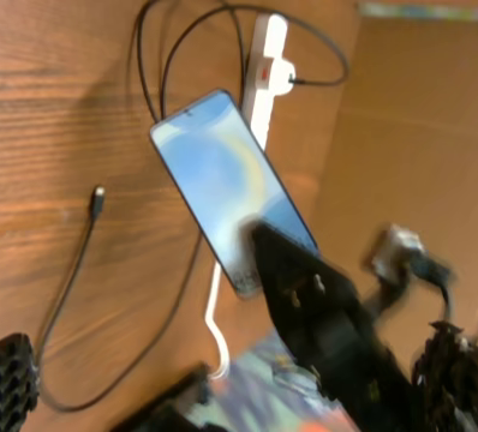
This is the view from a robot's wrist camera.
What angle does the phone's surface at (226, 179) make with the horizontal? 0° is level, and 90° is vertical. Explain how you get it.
Normal (right, down, forward): x=0.07, y=-0.02, z=-1.00
Up: x=0.83, y=0.29, z=-0.47
Result: 58°.

